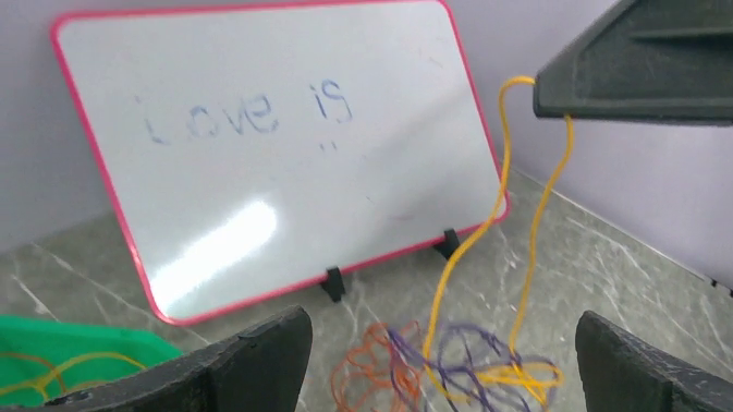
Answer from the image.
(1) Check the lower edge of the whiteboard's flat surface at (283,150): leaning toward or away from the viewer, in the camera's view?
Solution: Toward the viewer
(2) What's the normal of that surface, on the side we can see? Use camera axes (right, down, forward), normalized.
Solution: [0.28, -0.18, -0.94]
